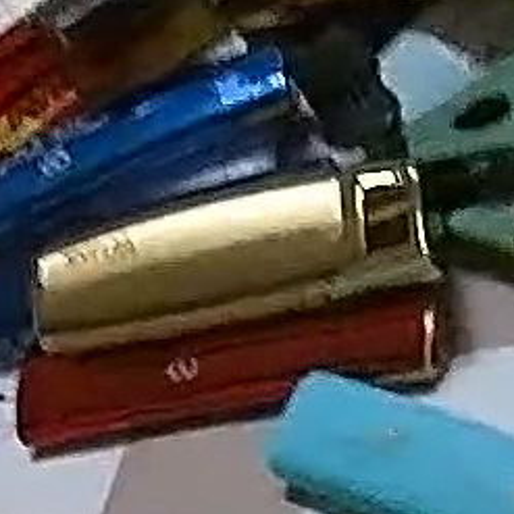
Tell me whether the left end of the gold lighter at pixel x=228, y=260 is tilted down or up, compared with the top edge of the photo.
down
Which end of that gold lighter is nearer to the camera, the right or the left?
right
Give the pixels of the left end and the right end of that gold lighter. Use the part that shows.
x=29, y=311 and x=428, y=220
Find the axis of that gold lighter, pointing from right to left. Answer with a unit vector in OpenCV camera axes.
(-0.89, 0.21, 0.40)
